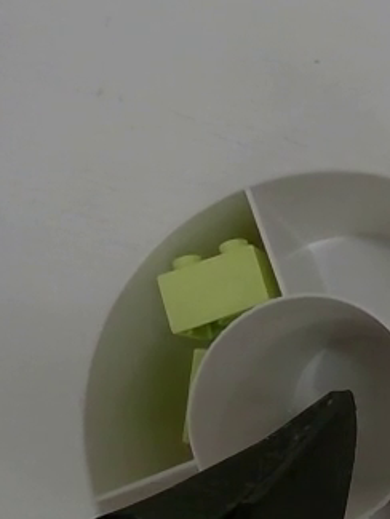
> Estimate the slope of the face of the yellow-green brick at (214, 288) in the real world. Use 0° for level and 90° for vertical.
1°.
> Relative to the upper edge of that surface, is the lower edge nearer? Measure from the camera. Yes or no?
Yes.
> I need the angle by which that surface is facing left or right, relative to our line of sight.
Left by 22°.
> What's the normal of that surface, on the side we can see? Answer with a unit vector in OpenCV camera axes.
[-0.39, -0.20, -0.90]
